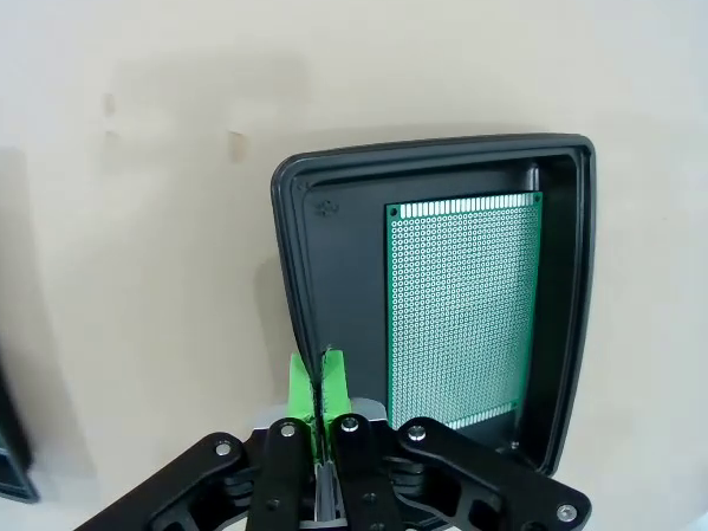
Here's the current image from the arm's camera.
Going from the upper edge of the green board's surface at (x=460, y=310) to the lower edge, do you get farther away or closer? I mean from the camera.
farther away
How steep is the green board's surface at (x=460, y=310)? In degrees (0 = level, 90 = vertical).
7 deg
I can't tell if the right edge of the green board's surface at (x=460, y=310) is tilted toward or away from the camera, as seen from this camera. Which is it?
away from the camera
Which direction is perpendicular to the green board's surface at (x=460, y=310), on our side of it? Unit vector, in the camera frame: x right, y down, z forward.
(0.26, 0.27, -0.93)
